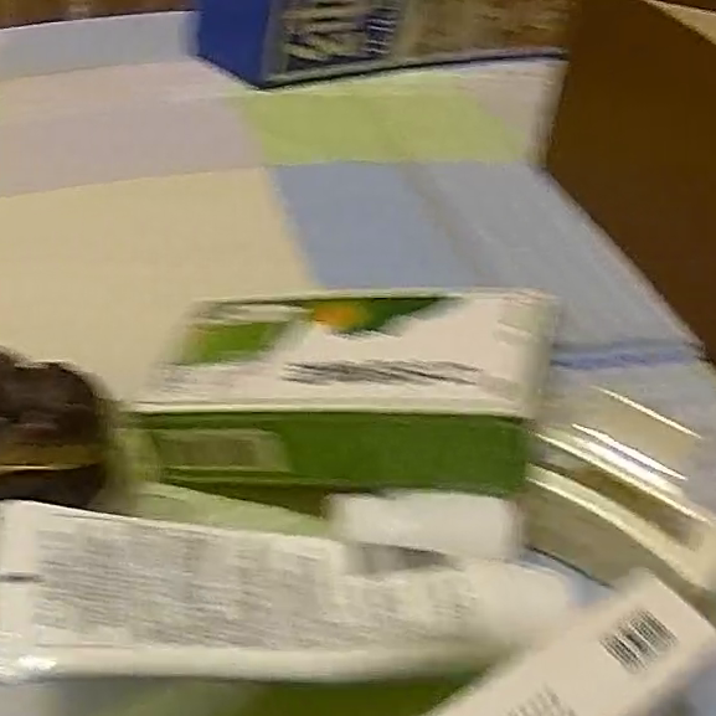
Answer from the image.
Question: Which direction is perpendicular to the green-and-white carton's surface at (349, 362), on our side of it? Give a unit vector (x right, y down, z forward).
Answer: x=-0.20, y=-0.78, z=-0.59

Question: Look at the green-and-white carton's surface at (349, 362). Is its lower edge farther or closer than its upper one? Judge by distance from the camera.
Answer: Closer

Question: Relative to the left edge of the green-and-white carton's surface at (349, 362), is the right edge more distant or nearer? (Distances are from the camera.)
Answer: Nearer

